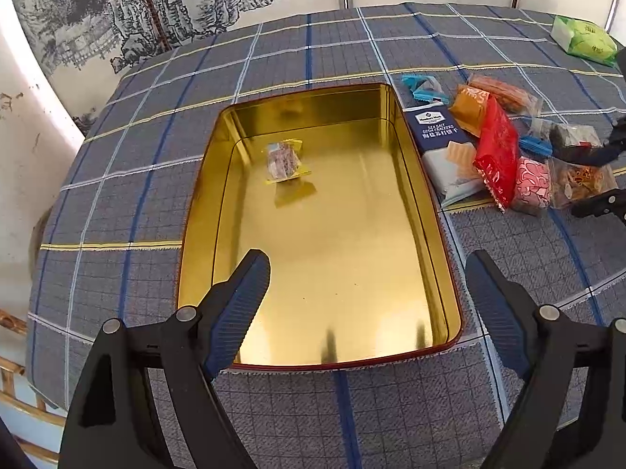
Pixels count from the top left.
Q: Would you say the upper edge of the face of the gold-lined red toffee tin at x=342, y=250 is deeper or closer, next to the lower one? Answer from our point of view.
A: Deeper.
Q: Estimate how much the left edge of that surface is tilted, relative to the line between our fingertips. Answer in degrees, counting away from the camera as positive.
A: 3
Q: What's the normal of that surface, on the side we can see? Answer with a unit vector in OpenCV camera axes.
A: [-0.19, -0.45, -0.87]
